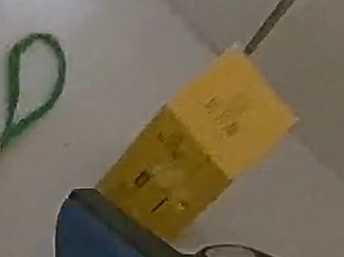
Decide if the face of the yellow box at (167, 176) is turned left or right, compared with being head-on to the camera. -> Left
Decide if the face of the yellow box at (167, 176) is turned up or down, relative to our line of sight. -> Down
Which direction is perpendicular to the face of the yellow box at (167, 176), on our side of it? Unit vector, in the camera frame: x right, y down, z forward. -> x=-0.60, y=0.51, z=-0.62
